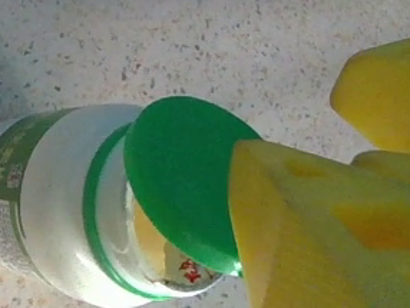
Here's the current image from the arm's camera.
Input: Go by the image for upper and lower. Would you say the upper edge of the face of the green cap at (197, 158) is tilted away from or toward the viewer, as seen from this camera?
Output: away
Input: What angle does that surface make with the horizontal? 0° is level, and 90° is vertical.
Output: 23°
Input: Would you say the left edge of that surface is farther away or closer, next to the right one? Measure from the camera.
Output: closer
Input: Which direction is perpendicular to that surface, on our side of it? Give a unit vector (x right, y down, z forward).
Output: (0.55, -0.41, -0.73)
